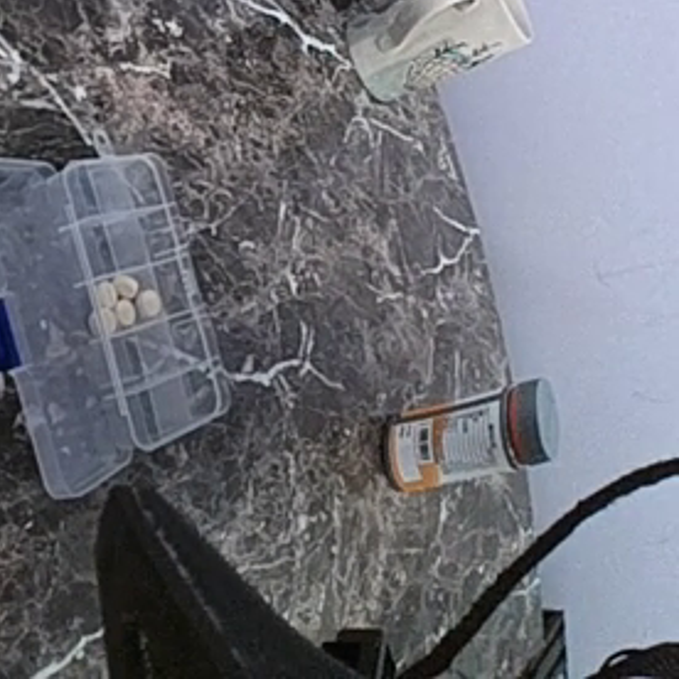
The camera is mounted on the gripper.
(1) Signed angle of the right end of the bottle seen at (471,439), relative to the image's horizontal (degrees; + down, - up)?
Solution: -14
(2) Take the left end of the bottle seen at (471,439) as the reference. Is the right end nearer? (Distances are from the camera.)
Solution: yes
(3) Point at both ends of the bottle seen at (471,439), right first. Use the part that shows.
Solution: (558,417) and (383,459)
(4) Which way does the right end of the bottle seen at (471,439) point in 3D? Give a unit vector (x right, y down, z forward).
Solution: x=0.85, y=-0.23, z=-0.47
